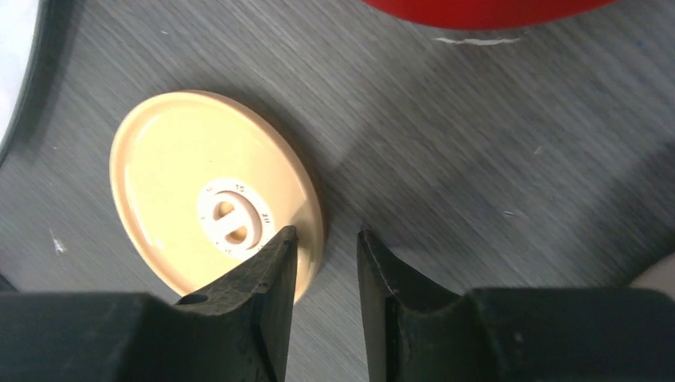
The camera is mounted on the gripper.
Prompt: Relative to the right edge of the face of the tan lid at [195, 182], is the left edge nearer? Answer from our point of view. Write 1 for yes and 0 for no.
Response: 0

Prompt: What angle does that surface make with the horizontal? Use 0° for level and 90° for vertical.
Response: 2 degrees.

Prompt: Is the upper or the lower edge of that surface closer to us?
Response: The upper edge.

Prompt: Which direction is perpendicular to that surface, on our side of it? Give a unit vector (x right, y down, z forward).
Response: x=-0.31, y=0.36, z=-0.88

